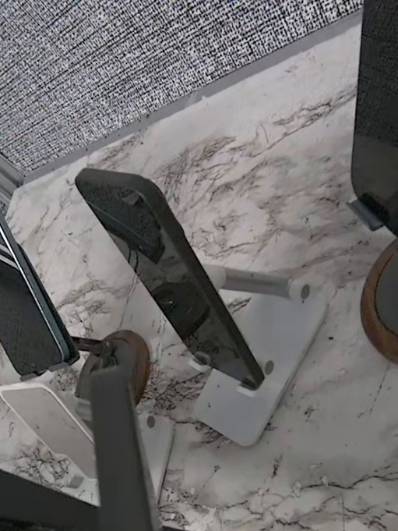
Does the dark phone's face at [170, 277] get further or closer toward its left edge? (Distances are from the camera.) Further
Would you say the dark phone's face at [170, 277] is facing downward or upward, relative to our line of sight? Down
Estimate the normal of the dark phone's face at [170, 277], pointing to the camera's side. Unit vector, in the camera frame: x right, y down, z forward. [-0.62, 0.69, -0.38]
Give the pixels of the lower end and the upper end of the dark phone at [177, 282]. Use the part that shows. [251, 392] and [94, 158]
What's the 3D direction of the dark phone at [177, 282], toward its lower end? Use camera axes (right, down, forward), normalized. [0.51, 0.72, 0.47]
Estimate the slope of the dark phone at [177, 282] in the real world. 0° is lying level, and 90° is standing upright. 75 degrees
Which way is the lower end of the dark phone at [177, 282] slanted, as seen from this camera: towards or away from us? Away
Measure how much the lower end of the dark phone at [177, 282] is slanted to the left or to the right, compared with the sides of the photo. Right by 34 degrees
